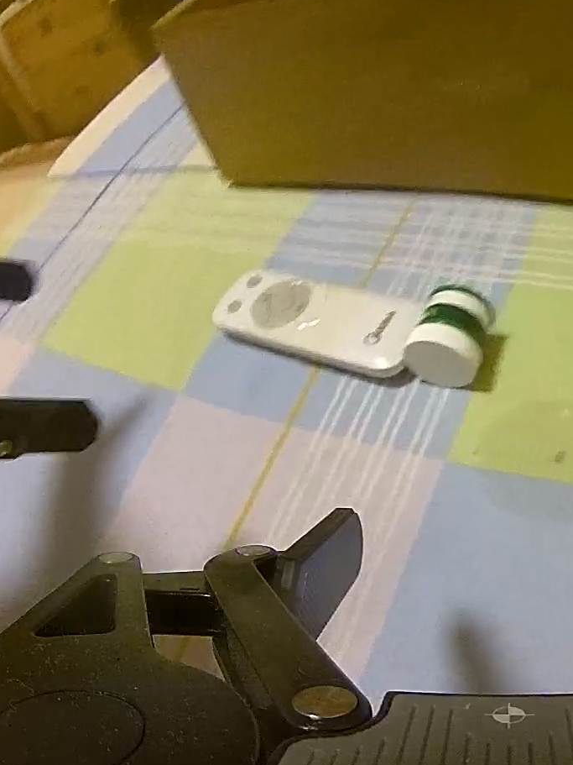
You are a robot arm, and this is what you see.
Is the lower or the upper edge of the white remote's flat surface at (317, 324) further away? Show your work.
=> Normal (right, down, forward): [-0.40, -0.54, -0.74]
Result: Upper
